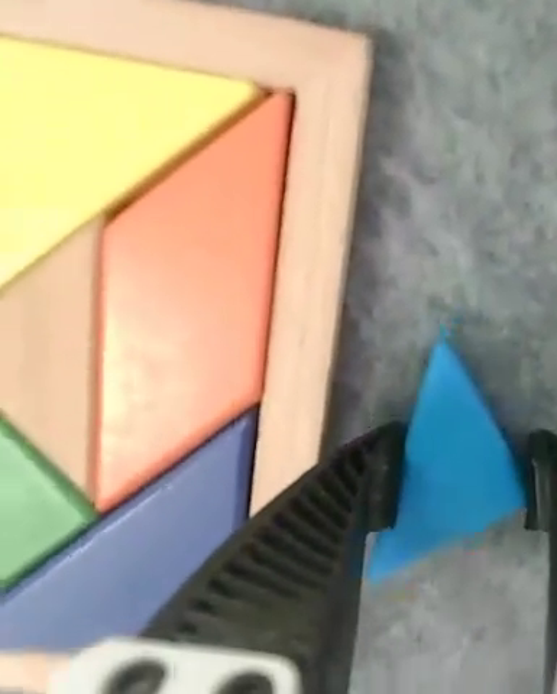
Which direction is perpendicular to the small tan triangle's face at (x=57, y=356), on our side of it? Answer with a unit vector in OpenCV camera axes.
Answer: [-0.17, 0.26, -0.95]
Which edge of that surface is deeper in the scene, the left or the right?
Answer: The left edge
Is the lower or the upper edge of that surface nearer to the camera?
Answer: The upper edge
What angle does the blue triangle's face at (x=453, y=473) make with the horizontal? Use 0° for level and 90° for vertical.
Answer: 9°
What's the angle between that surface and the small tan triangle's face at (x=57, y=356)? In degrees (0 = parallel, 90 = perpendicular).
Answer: 12°
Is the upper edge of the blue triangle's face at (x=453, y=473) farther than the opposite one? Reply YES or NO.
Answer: NO
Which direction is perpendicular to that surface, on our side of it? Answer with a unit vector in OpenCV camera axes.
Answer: [-0.35, 0.15, -0.93]
